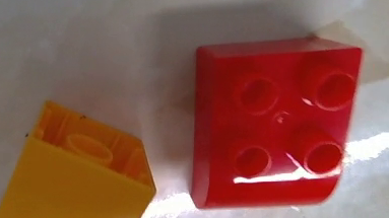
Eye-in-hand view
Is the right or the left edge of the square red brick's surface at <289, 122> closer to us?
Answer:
the left edge
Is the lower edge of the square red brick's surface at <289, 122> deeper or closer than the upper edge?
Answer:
deeper
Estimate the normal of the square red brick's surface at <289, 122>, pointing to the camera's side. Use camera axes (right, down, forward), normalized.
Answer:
(0.24, 0.28, -0.93)
